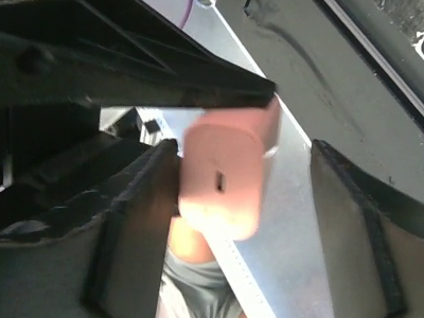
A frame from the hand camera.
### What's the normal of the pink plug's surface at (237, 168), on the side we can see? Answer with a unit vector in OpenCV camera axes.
[-0.23, 0.43, -0.87]

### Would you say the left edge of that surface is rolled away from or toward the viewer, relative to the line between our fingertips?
away

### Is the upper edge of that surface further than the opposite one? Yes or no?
no

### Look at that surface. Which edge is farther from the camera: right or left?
left

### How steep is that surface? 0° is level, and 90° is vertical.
46 degrees

